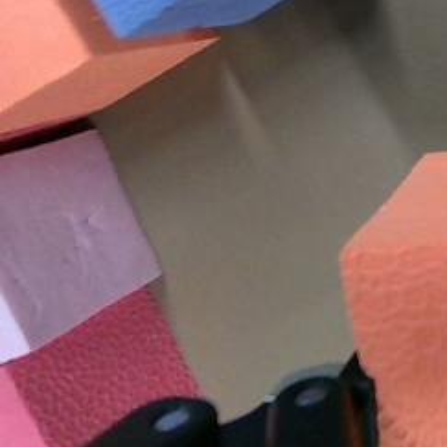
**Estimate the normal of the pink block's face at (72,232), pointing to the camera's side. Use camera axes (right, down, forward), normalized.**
(0.74, -0.26, -0.62)

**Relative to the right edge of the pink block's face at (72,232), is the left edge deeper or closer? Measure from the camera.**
Closer

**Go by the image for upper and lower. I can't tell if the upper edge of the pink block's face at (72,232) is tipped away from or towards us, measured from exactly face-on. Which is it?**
Away

